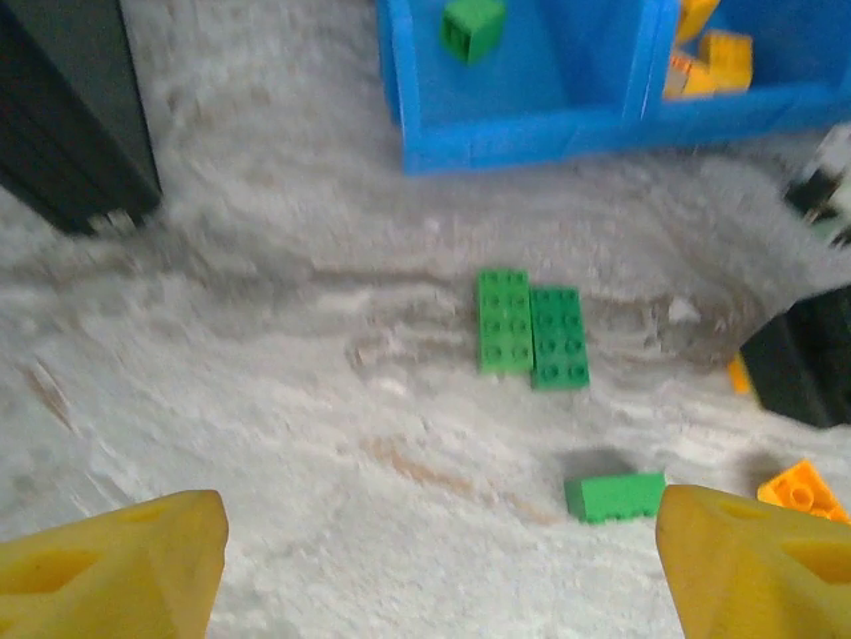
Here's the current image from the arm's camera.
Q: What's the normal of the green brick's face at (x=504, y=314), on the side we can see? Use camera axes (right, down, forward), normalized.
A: x=0.05, y=-0.30, z=-0.95
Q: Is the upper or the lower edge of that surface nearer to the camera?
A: lower
